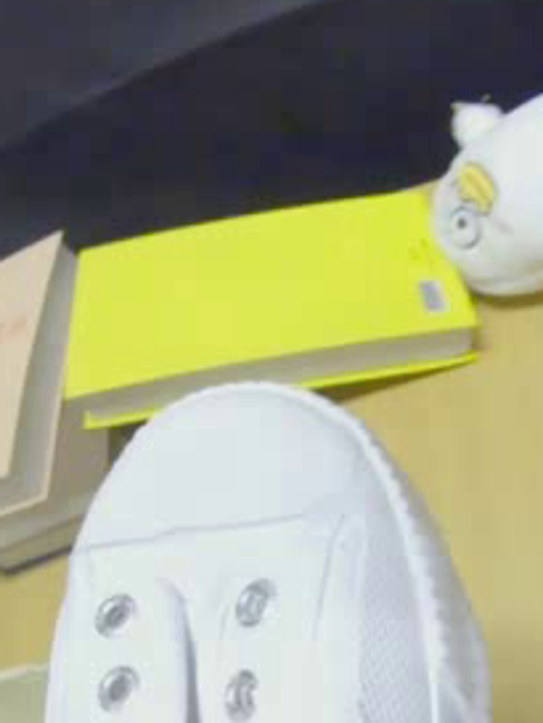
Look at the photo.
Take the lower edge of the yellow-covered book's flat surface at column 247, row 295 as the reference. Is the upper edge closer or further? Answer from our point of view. Further
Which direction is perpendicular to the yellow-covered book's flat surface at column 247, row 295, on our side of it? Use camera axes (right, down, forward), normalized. x=-0.12, y=-0.66, z=-0.74
